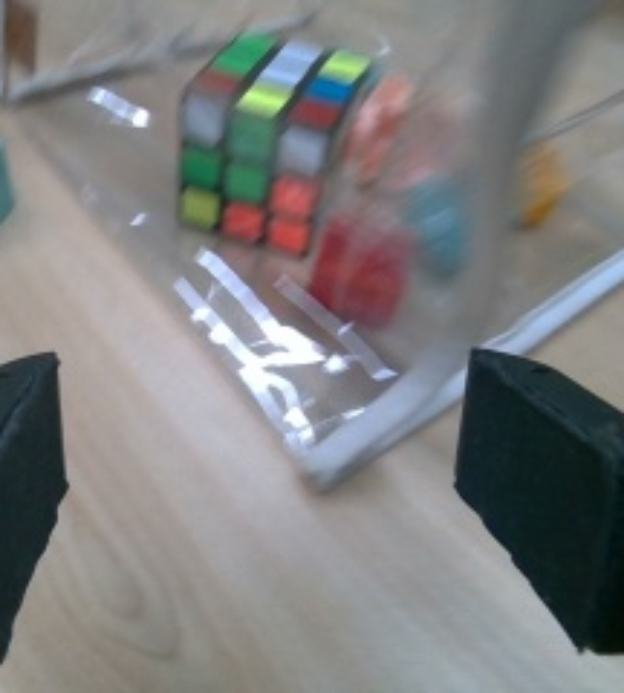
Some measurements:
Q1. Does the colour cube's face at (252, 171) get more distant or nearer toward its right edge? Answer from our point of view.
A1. nearer

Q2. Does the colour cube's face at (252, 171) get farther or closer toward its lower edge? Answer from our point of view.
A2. farther

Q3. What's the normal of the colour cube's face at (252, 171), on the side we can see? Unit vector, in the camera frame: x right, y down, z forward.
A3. (-0.27, 0.69, -0.67)

